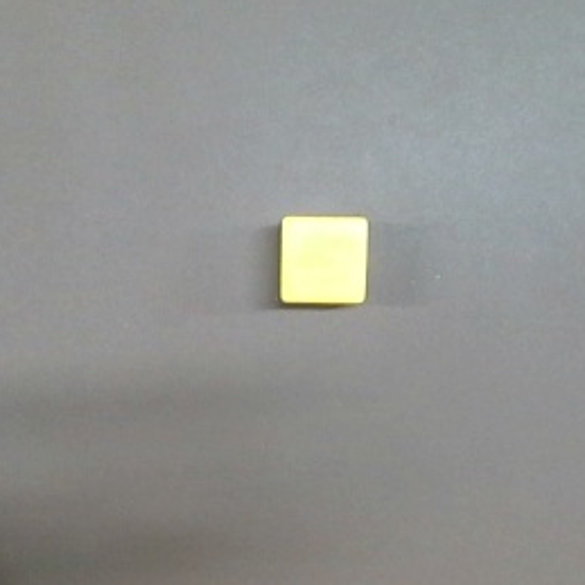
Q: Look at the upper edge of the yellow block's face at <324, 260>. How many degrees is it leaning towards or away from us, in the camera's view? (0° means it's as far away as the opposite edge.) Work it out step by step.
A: Normal (right, down, forward): (0.00, 0.04, -1.00)
Result: 0°
